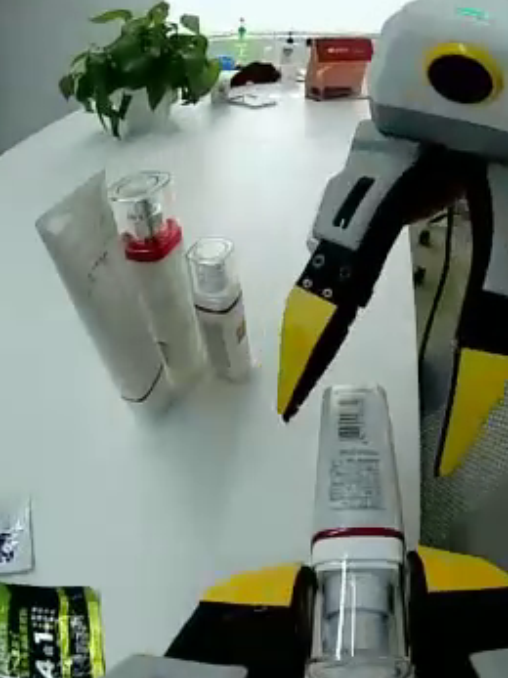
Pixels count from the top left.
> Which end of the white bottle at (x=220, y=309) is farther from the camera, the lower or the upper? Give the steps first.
Ends: upper (x=207, y=237); lower (x=235, y=381)
Axis, lower to upper (right, down, forward): x=-0.11, y=-0.74, z=-0.66
Result: Lower
